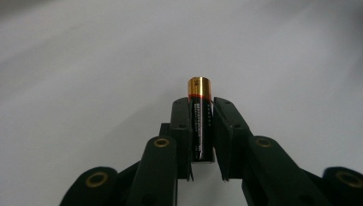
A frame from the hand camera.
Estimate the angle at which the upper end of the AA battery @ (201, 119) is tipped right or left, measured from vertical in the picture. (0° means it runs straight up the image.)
2° left
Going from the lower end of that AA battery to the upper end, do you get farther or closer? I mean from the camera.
farther
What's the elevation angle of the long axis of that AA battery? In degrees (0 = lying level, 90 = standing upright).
3°
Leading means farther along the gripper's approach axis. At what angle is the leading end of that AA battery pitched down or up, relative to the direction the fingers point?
51° up
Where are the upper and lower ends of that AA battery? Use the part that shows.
(200, 77) and (202, 162)
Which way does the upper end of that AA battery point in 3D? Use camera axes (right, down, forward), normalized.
[0.01, -0.93, 0.37]
